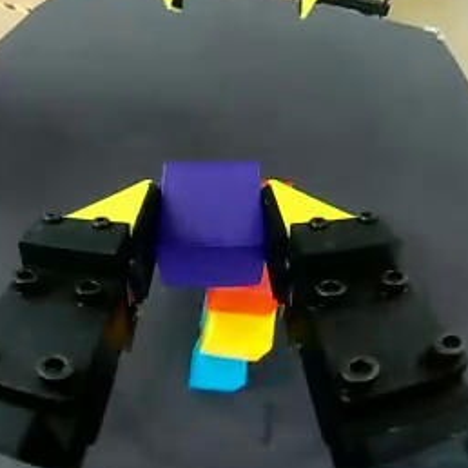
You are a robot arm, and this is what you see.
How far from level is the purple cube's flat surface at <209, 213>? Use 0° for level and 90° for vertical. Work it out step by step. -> Normal (right, down, forward): [0.04, -0.41, -0.91]
Up: [0.16, -0.50, -0.85]
Result: 9°
